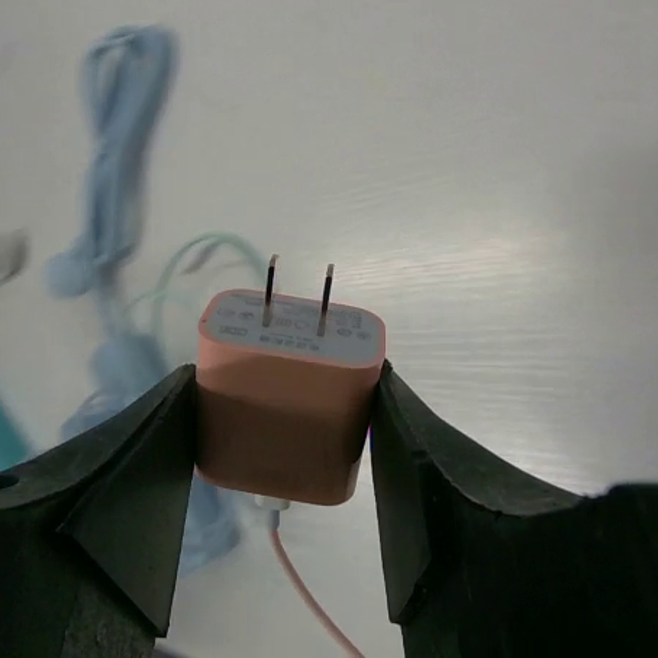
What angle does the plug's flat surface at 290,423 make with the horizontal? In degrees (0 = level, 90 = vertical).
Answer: 36 degrees
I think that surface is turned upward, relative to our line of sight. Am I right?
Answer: no
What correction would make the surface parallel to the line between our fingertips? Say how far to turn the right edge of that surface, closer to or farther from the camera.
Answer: turn it farther from the camera by 5 degrees
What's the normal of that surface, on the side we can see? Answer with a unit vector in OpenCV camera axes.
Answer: (-0.05, 0.42, -0.91)
